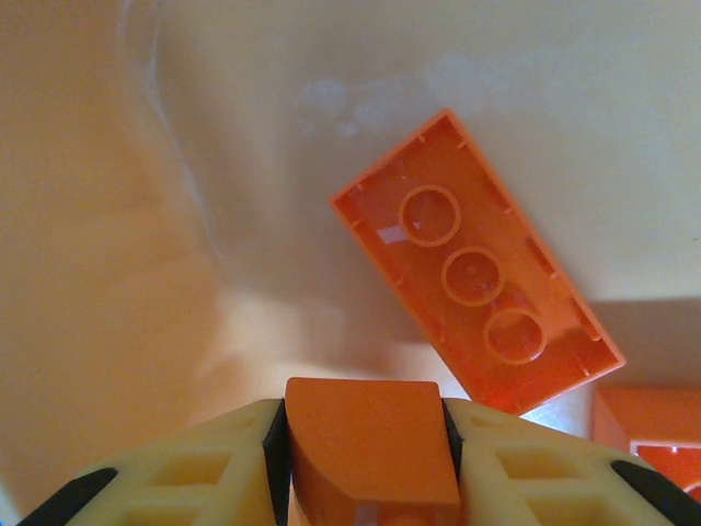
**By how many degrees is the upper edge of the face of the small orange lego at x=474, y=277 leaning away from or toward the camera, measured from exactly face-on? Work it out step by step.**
Normal (right, down, forward): x=-0.26, y=0.26, z=-0.93
Result: toward by 17°

